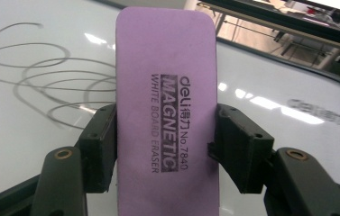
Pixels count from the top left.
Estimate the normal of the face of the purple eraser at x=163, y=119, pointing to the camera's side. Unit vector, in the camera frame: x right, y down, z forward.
[0.18, 0.05, -0.98]
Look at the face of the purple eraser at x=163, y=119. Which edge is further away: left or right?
right
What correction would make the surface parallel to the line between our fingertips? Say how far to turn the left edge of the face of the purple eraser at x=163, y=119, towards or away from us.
turn it away from us by 4 degrees
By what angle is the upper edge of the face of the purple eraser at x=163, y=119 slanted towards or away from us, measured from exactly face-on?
towards by 6 degrees
